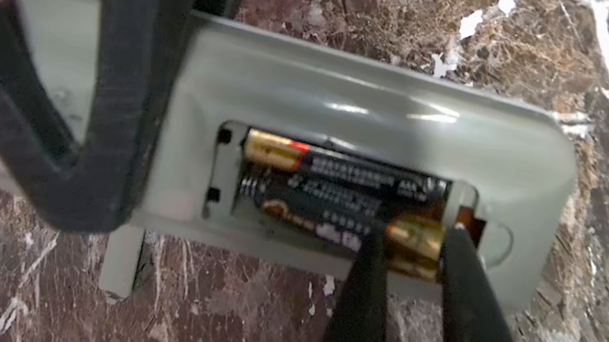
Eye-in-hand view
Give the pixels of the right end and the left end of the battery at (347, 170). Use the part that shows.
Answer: (448, 198) and (245, 141)
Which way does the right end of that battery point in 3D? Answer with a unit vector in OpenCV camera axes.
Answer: (0.96, 0.28, -0.09)
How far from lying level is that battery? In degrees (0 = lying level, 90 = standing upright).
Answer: 23 deg
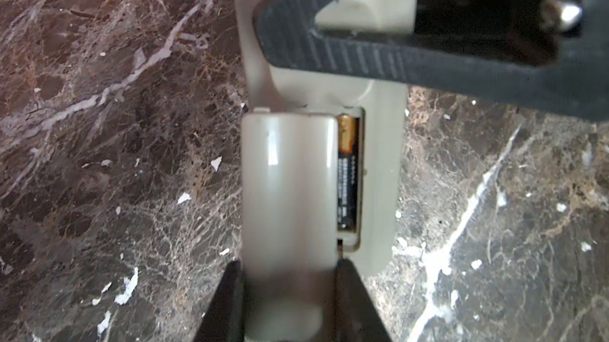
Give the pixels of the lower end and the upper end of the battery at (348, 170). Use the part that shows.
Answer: (347, 230) and (348, 114)
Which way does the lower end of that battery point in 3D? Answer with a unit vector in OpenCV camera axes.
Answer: (0.04, 0.79, 0.61)
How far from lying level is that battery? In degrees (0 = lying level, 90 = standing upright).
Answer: 33 deg
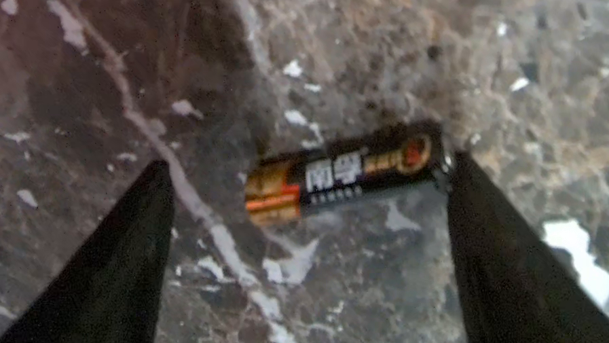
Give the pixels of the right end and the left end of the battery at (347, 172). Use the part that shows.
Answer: (448, 146) and (244, 199)
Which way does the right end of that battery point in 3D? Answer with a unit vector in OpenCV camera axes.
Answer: (0.90, -0.20, -0.39)
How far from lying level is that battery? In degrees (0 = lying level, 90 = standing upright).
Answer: 3 deg
